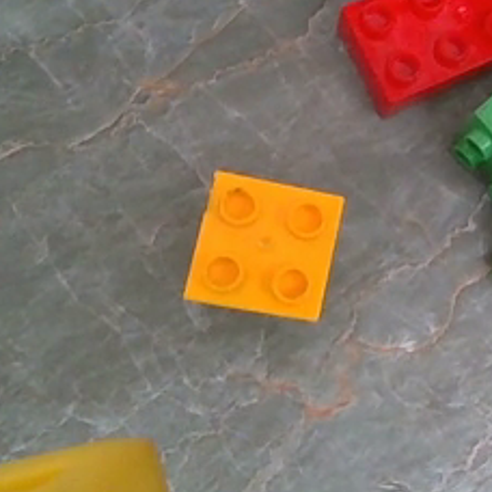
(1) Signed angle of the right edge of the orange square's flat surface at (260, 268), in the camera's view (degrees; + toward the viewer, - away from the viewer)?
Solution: 2
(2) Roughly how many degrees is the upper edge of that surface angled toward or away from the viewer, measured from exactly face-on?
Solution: 1 degree away
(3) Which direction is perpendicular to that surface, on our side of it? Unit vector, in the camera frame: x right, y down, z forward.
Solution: x=-0.04, y=-0.04, z=-1.00
